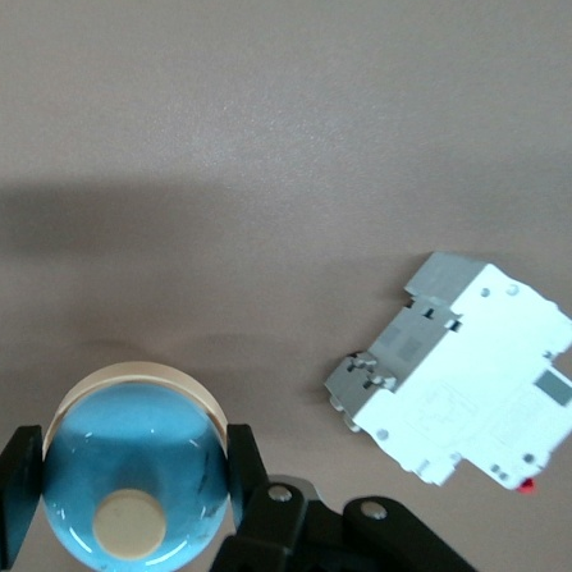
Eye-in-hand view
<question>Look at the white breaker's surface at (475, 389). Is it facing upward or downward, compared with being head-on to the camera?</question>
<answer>down</answer>
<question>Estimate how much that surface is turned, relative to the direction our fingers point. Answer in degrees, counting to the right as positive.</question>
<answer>-1</answer>
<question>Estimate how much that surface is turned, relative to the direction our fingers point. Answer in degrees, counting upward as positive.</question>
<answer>-3</answer>
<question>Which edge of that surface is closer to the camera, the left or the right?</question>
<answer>left</answer>
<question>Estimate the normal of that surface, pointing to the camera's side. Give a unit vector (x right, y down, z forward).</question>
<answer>(0.22, 0.21, -0.95)</answer>
